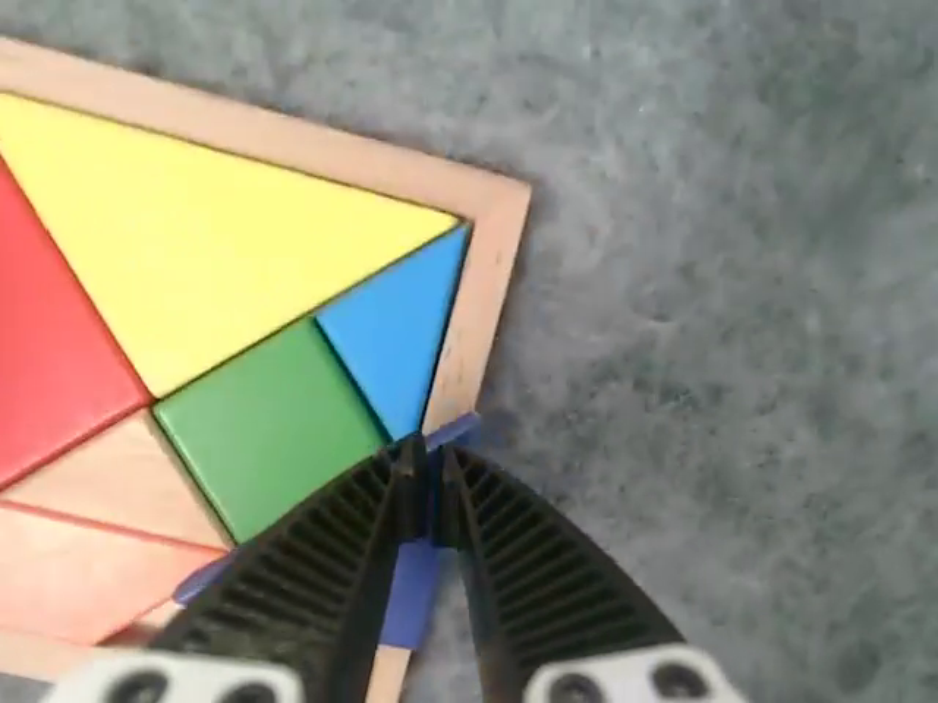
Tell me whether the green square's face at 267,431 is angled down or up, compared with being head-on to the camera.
Down.
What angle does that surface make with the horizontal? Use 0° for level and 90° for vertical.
3°.
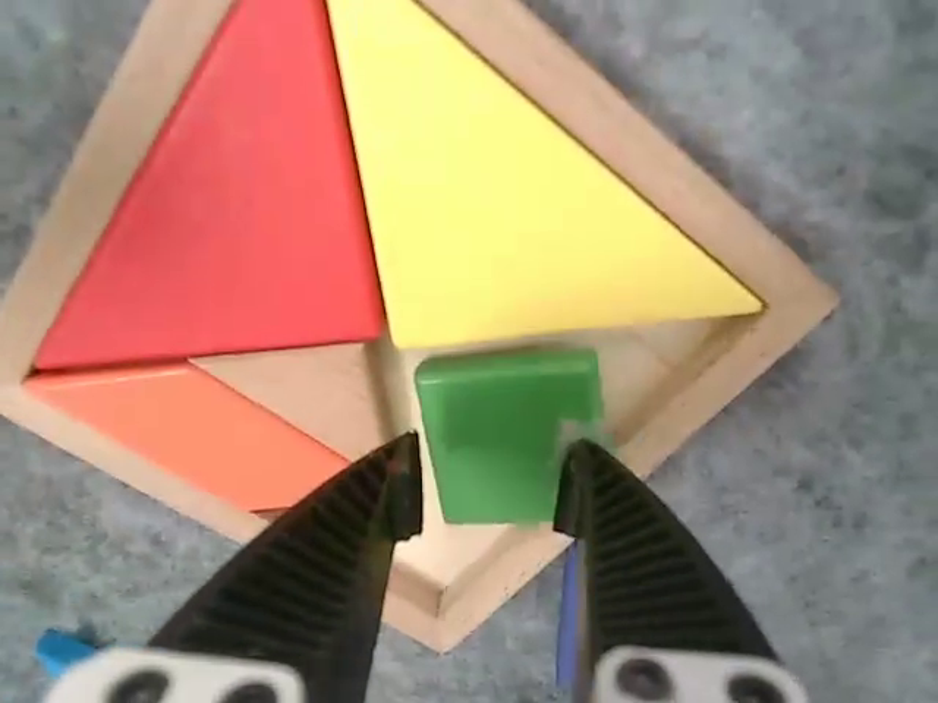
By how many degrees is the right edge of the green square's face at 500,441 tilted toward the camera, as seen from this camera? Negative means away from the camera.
0
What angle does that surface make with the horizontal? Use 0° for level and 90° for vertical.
2°.
